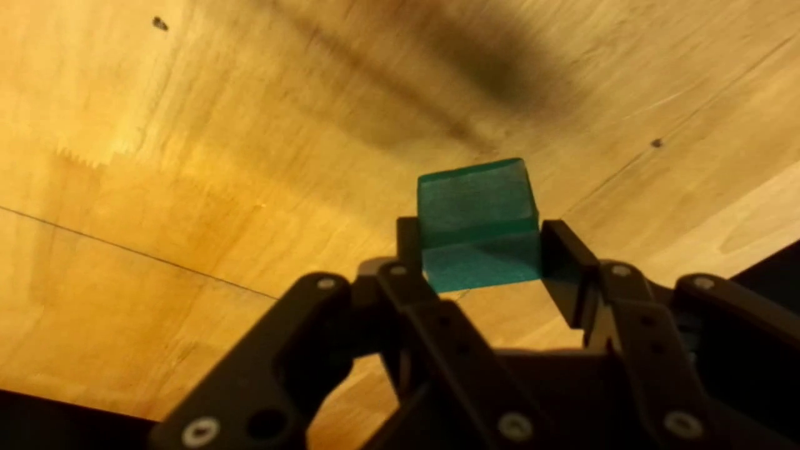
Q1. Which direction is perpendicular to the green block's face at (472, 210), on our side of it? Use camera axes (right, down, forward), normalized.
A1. (-0.23, -0.52, -0.83)

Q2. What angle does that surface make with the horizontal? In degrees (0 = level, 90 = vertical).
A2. 75°

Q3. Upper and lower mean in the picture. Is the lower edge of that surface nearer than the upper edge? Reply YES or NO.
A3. YES

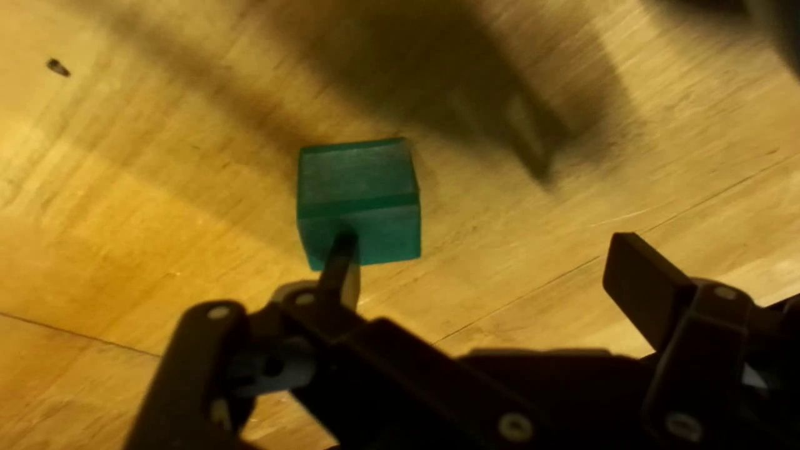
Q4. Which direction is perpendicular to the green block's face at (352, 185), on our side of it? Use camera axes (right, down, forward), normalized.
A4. (-0.08, -0.65, -0.76)

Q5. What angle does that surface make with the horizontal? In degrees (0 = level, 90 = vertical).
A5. 85°

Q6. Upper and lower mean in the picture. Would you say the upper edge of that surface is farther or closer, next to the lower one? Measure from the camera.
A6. farther

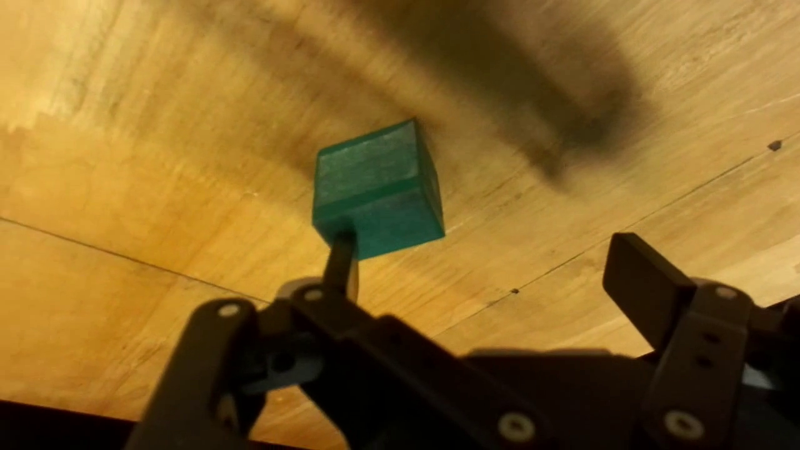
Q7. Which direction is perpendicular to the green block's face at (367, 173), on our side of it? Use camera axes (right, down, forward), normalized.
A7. (-0.36, -0.61, -0.70)

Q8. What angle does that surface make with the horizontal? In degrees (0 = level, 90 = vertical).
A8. 89°

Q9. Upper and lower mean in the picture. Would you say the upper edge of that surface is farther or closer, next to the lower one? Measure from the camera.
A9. farther

